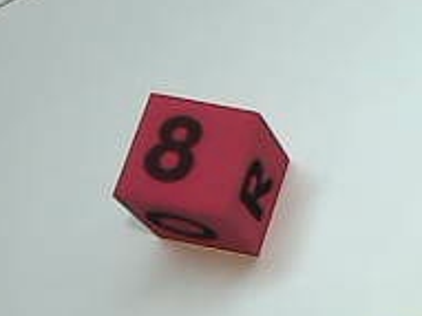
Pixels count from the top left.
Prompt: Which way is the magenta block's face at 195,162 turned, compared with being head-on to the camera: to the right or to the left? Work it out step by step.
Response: Normal (right, down, forward): [-0.30, -0.41, -0.86]
Result: left

